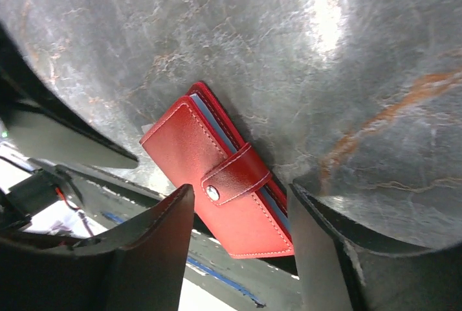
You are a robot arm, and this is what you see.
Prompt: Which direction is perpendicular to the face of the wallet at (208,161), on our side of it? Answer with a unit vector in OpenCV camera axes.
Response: x=-0.57, y=0.47, z=-0.67

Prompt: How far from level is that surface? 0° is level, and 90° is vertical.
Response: 5 degrees

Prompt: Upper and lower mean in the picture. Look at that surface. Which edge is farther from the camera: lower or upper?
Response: lower

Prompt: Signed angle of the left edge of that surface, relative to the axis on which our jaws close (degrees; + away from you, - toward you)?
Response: 33

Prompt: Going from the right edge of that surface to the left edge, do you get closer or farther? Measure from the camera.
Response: farther

